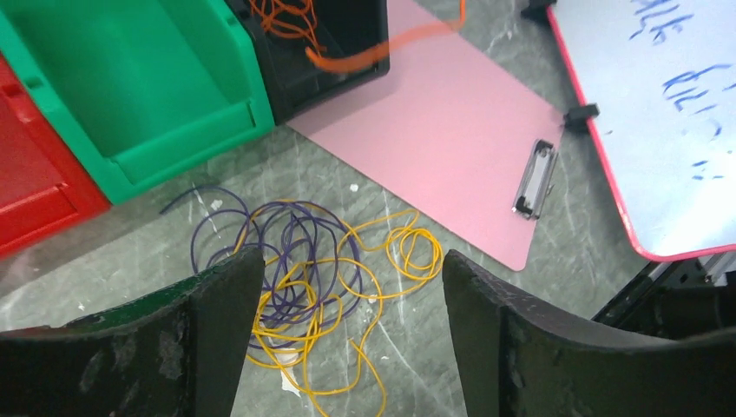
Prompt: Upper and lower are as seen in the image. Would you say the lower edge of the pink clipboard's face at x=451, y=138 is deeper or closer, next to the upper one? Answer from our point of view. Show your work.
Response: Normal (right, down, forward): (0.34, -0.28, -0.89)
Result: closer

